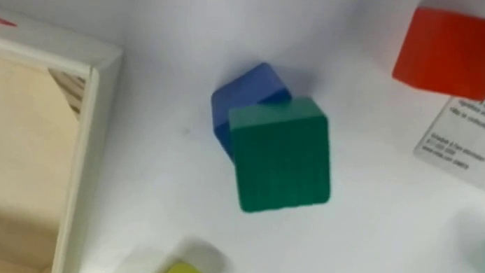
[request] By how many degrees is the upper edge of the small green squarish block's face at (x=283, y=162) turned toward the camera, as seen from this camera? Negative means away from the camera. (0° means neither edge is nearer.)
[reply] 15
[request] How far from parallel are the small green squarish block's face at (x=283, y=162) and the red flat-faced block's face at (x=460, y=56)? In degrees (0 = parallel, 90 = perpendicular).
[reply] 7 degrees
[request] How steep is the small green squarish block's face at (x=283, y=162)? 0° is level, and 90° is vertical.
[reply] 7 degrees
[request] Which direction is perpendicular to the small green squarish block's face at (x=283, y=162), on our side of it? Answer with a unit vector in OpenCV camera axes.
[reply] x=0.01, y=0.20, z=-0.98
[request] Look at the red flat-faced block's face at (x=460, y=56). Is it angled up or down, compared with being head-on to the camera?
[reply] down
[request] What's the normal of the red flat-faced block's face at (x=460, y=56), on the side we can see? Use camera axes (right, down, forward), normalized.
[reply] x=0.00, y=0.33, z=-0.95
